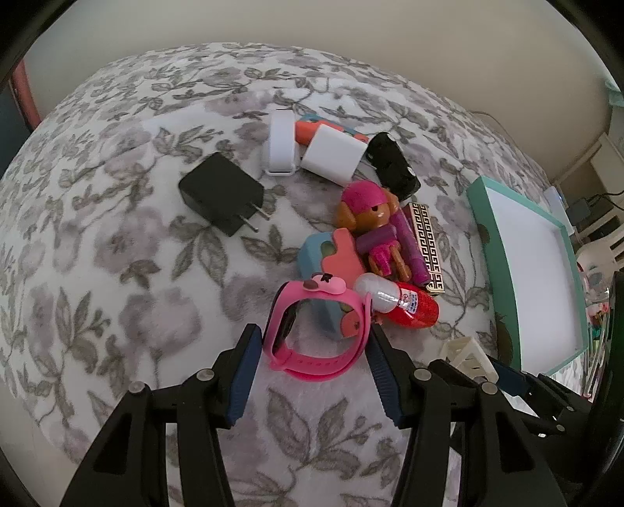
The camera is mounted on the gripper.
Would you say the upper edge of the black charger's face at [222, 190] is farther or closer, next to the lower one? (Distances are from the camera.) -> farther
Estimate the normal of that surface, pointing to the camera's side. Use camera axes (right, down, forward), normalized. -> (0.23, -0.34, -0.91)
